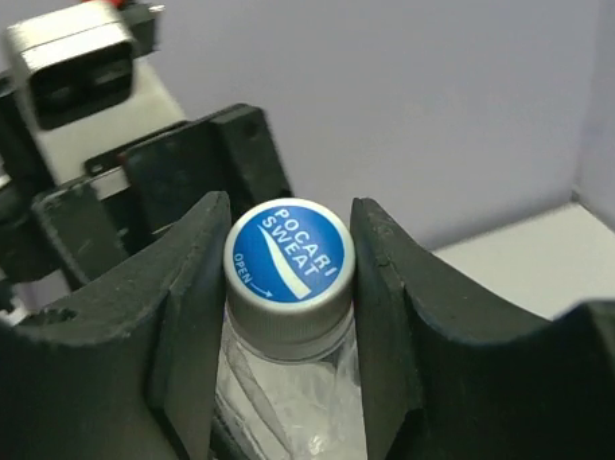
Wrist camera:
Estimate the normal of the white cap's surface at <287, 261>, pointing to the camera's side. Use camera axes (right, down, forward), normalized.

[-0.02, -0.44, -0.90]

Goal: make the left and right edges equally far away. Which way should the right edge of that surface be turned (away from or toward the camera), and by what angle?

turn it 3° away from the camera

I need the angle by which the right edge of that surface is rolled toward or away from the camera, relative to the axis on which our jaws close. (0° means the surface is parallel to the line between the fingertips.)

2° toward

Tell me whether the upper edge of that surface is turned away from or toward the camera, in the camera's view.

away

